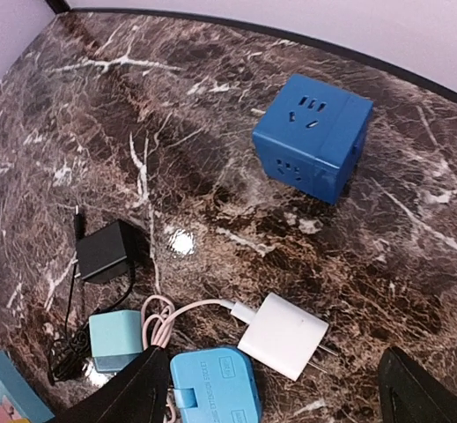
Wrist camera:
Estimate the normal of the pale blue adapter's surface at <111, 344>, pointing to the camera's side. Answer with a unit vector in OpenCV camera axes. x=-0.28, y=-0.36, z=-0.89
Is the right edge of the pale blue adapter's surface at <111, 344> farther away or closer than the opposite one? closer
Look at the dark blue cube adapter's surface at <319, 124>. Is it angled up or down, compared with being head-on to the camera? up
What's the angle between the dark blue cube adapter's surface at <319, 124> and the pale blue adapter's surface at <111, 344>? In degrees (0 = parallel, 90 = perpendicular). 4 deg
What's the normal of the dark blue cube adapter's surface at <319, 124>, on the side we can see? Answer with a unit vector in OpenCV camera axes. x=-0.28, y=-0.30, z=-0.91
